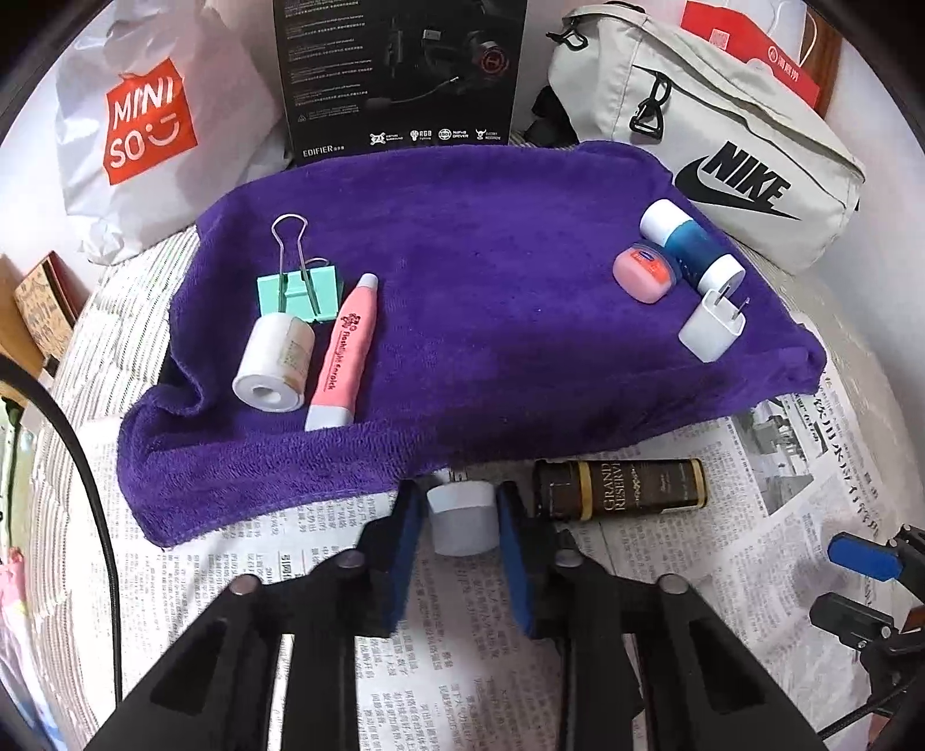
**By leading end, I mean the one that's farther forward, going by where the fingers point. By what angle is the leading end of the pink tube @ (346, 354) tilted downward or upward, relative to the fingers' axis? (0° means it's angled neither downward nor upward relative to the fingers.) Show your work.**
Ends: upper (371, 273); lower (325, 435)
Axis, lower to upper (right, down, forward): [0.05, -0.83, 0.55]
Fingers: [-0.03, -0.19, 0.98]
Result: Up by 46 degrees

